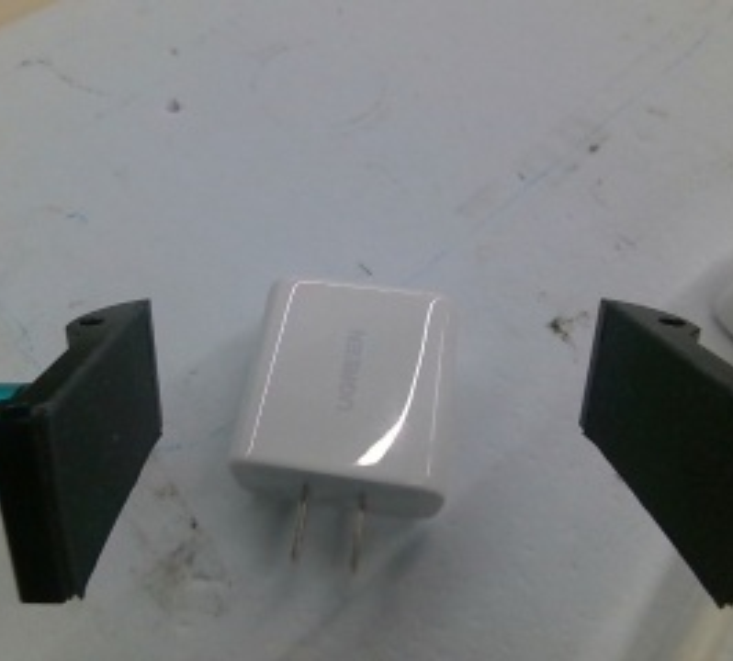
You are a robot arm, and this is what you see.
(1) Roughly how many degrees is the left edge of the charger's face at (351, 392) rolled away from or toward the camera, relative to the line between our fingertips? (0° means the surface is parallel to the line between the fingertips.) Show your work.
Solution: Normal (right, down, forward): (0.04, -0.50, -0.86)
Line between the fingertips: (1.00, 0.01, 0.08)
Result: 2 degrees away
